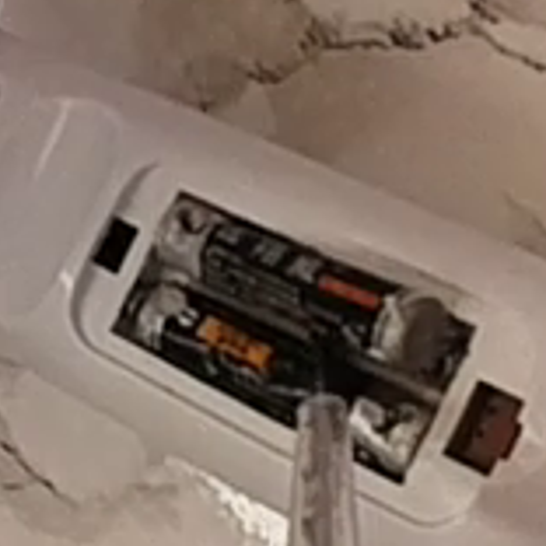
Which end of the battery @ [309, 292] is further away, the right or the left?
the left end
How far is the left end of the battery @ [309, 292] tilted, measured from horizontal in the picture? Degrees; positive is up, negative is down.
23
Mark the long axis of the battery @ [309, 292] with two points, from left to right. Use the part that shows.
[160, 228] and [459, 354]
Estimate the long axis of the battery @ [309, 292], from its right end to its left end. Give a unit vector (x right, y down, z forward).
[-0.85, -0.36, 0.38]
